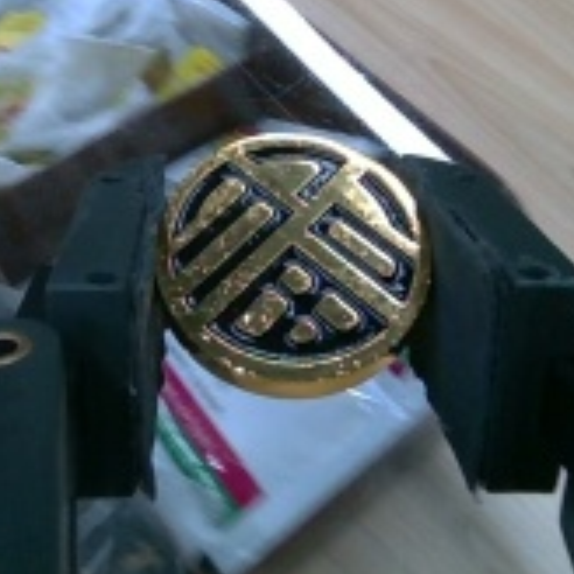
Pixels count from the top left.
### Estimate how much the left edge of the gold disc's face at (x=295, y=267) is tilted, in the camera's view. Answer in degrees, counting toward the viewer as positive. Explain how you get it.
Normal (right, down, forward): [0.03, -0.36, -0.93]
Result: 3

